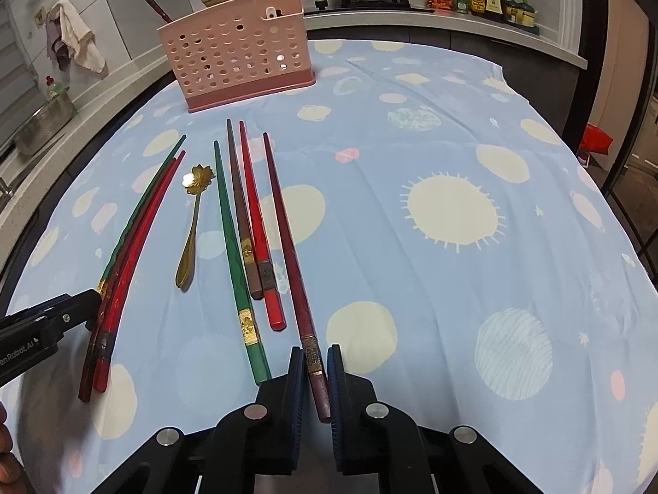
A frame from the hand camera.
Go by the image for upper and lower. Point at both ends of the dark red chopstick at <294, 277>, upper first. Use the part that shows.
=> <265, 133> and <328, 422>
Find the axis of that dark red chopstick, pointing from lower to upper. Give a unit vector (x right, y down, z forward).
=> [-0.24, -0.74, 0.63]
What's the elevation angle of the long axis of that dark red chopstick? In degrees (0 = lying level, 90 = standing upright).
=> 1 degree
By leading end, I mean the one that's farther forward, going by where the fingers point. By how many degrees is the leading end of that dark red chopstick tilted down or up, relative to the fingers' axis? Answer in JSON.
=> {"direction": "up", "degrees": 42}
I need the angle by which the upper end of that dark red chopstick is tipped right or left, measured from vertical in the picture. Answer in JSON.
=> {"direction": "left", "degrees": 12}
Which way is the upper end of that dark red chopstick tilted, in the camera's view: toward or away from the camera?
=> Away
